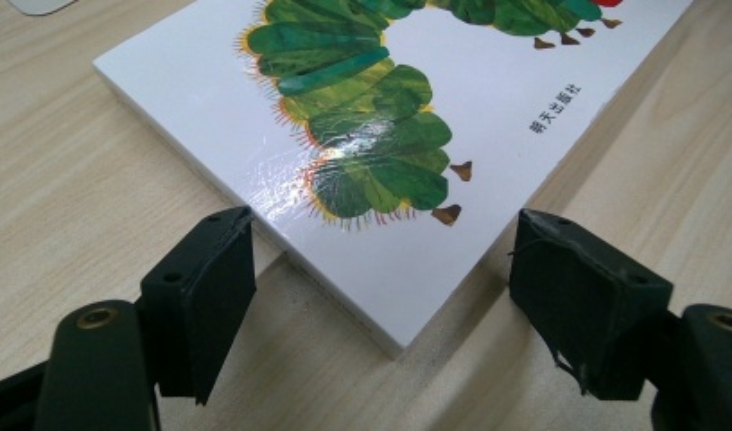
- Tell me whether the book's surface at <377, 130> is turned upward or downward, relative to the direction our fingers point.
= Up
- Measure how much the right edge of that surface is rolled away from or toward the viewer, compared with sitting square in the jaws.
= 2° away
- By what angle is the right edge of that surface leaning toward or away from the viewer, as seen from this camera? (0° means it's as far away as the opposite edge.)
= 6° away
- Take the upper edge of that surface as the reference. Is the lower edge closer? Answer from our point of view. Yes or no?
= Yes
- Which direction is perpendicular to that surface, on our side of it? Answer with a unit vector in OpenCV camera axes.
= (0.06, -0.45, -0.89)
